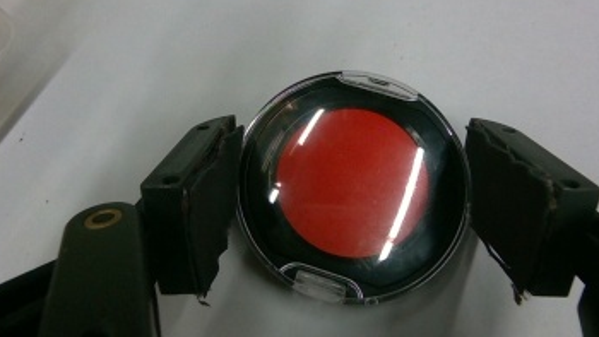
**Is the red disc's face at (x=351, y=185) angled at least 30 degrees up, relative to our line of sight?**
No.

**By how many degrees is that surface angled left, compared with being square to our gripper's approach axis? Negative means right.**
-3

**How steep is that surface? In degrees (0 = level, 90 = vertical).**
3 degrees.

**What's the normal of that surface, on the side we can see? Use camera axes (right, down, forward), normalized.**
x=-0.01, y=-0.30, z=-0.95

